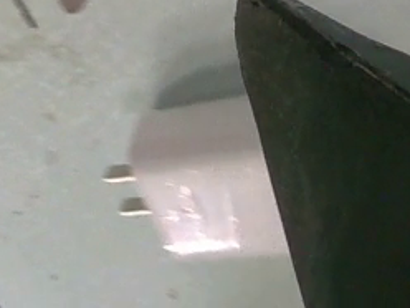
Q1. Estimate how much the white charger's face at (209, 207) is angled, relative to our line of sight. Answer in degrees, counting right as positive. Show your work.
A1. Normal (right, down, forward): (-0.18, 0.63, -0.75)
Result: -14

